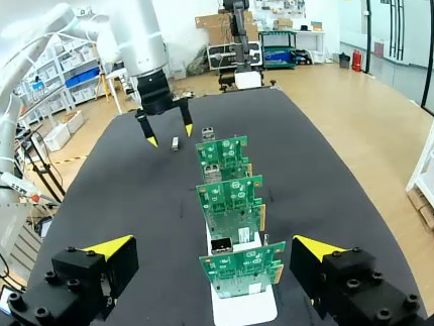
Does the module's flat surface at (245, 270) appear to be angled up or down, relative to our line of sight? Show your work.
Normal (right, down, forward): x=0.07, y=0.61, z=-0.79
Result: down
